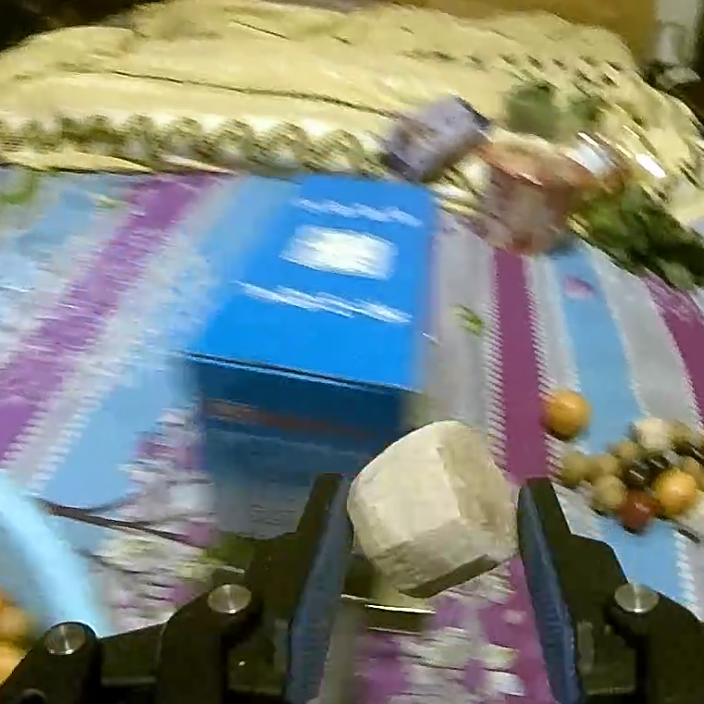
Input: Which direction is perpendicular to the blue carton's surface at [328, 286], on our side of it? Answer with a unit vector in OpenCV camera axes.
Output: [0.07, -0.78, -0.62]
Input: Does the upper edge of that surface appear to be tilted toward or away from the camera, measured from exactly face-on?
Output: away
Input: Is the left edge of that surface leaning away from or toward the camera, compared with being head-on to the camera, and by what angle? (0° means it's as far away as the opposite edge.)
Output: 6° toward
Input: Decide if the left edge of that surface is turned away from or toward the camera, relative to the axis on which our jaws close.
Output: toward
